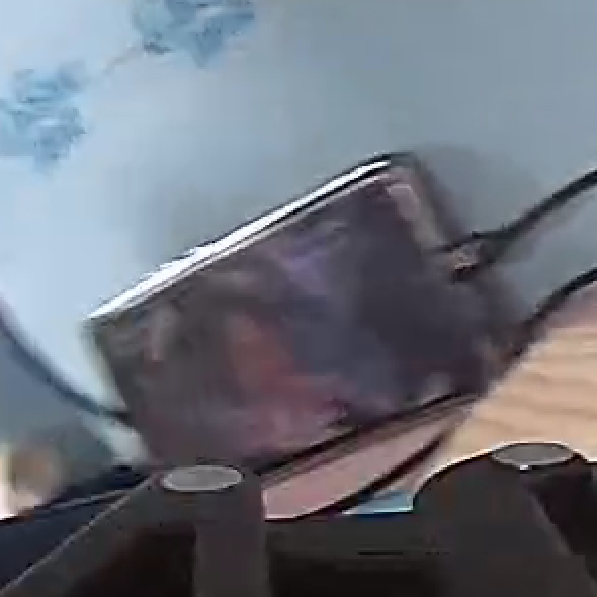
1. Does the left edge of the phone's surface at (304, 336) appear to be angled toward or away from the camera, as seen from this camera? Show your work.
Normal (right, down, forward): x=-0.58, y=0.28, z=-0.76
Result: Away
